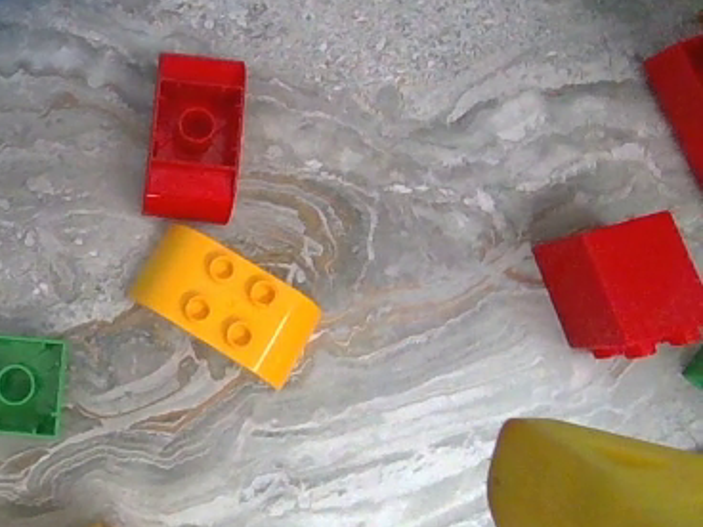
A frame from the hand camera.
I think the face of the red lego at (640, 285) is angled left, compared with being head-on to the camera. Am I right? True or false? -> false
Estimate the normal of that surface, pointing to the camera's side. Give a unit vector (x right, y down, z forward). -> (0.25, -0.11, -0.96)
